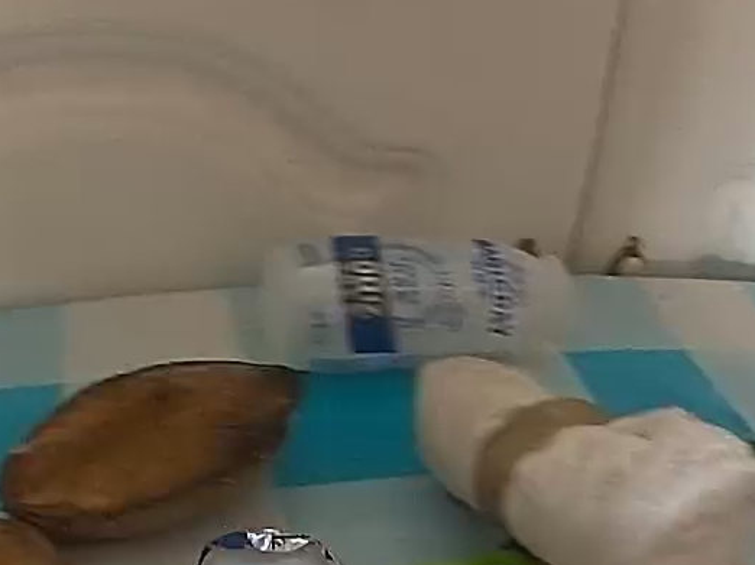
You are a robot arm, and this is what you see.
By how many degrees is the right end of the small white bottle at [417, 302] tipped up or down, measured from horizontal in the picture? Down by 2°
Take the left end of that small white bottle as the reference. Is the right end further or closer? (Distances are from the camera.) Further
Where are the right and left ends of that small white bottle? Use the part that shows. [572, 311] and [262, 298]
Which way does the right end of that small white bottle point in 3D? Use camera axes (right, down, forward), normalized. [0.96, 0.03, 0.29]
